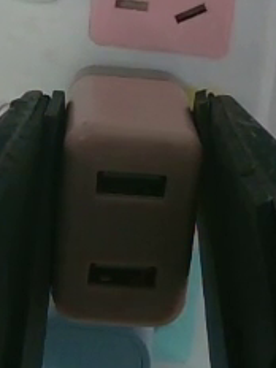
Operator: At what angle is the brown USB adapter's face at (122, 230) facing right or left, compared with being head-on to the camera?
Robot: 0°
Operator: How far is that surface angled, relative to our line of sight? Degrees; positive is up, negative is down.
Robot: -27
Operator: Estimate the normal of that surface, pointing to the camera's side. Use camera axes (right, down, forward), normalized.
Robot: [0.02, 0.40, -0.91]
